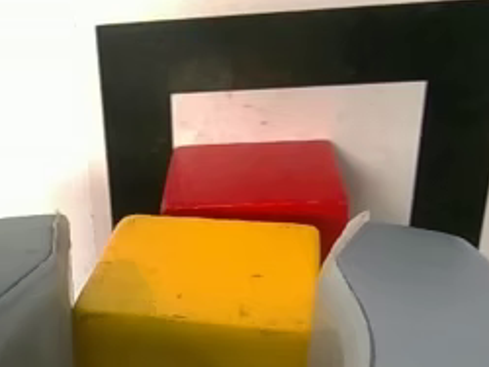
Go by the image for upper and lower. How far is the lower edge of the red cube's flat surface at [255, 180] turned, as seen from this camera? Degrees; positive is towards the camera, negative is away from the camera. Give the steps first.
Normal (right, down, forward): [-0.02, -0.94, -0.35]
Result: 70
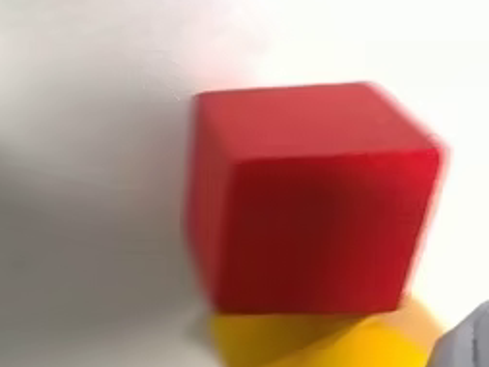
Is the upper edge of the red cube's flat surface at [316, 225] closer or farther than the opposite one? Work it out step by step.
Normal (right, down, forward): [0.23, 0.45, -0.86]
Result: closer
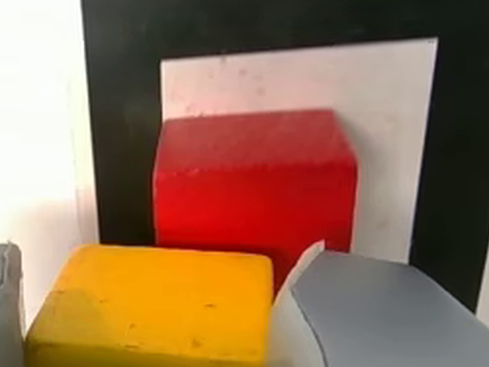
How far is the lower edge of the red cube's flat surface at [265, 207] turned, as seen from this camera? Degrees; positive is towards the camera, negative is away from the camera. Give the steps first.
Normal (right, down, forward): [0.01, 0.17, -0.99]
Result: -12
